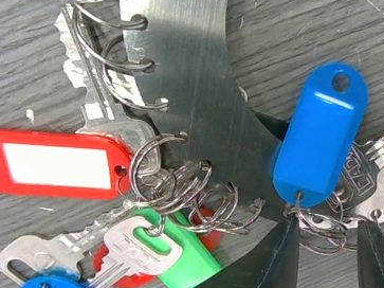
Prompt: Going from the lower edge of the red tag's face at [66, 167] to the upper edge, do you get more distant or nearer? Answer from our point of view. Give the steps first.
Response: Normal (right, down, forward): (-0.10, 0.38, -0.92)
Result: nearer

